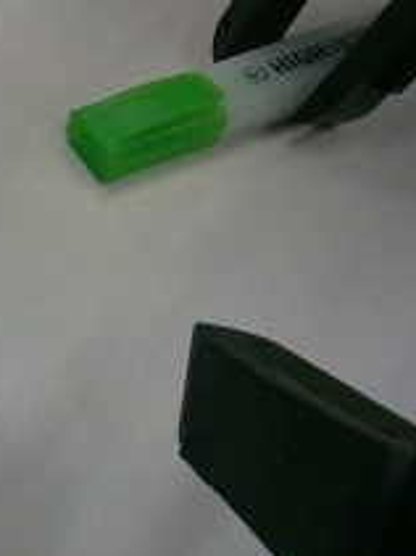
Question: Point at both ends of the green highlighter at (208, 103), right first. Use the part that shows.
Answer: (382, 36) and (73, 155)

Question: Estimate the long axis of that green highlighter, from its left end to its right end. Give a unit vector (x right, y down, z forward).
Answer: [0.76, -0.36, 0.55]

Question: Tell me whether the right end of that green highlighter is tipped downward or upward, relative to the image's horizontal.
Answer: up

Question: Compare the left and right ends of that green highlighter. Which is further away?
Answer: right

